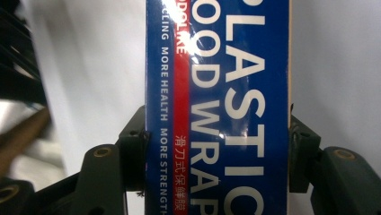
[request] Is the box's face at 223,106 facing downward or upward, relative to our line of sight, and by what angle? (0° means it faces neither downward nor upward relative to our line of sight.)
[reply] 0°
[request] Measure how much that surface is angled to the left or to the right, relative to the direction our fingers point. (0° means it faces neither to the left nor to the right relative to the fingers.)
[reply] to the left by 3°
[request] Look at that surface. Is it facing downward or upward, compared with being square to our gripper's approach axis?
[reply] upward
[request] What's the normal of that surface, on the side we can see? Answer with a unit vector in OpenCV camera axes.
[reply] (-0.03, 0.01, -1.00)
